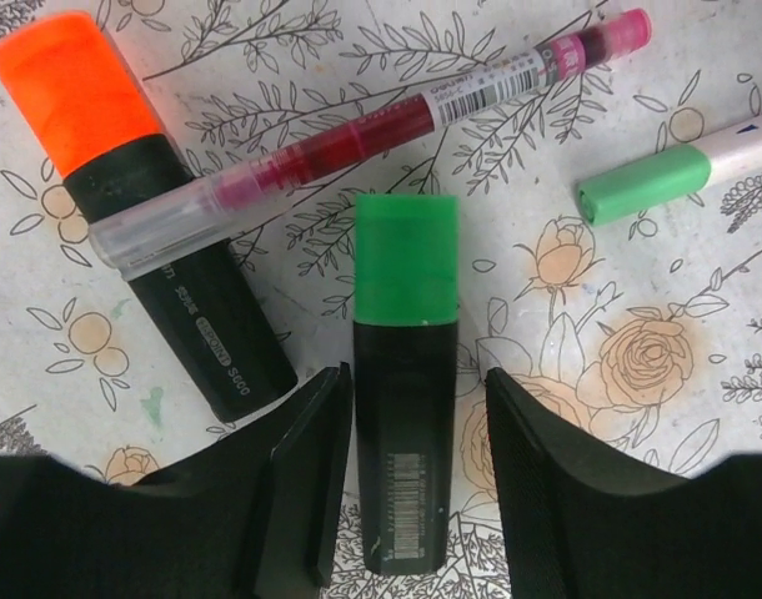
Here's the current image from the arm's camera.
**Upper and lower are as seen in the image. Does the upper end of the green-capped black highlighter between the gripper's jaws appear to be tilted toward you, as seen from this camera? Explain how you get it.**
Ends: upper [405, 195]; lower [401, 574]
Axis, lower to upper (right, down, forward): (0.00, -0.97, -0.26)
Result: yes

